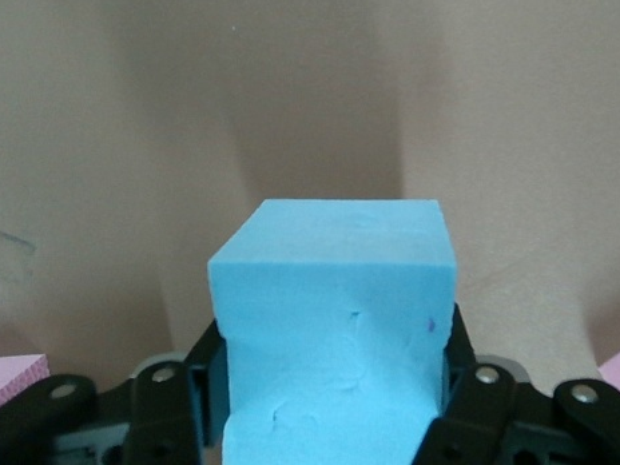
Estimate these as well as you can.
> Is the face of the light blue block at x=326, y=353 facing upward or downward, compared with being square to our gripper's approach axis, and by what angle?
4 degrees down
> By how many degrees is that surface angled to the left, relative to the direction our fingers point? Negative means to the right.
2
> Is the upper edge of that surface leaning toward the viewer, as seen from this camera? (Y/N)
Y
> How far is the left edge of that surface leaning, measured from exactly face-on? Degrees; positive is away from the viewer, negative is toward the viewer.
7
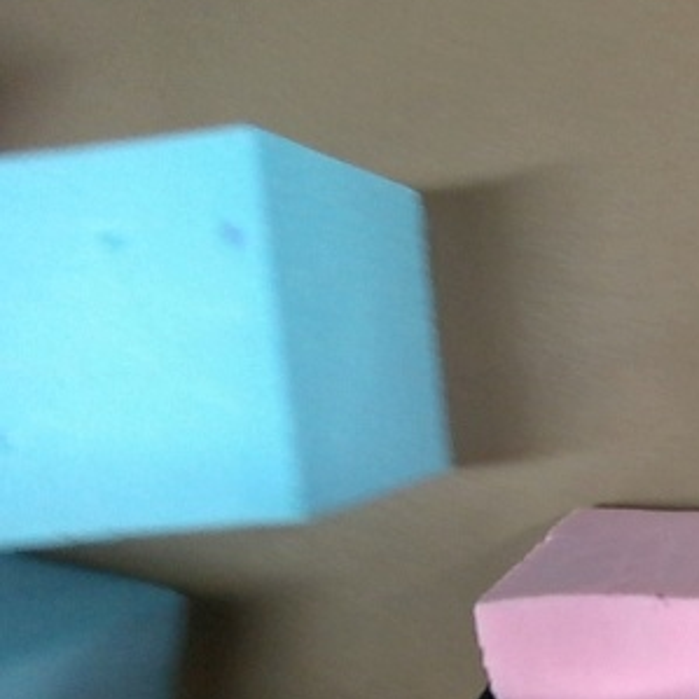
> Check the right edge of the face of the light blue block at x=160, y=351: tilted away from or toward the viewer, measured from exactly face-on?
toward
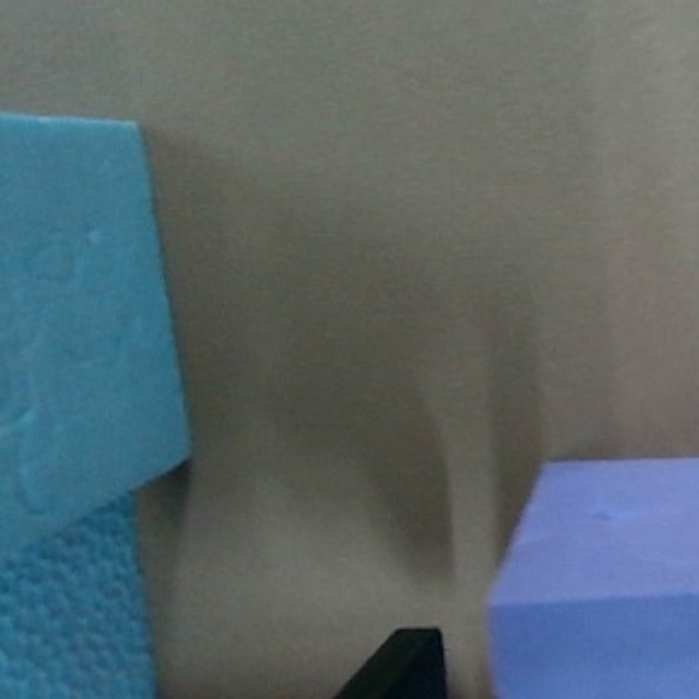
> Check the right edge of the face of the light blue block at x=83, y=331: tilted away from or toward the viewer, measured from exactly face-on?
away
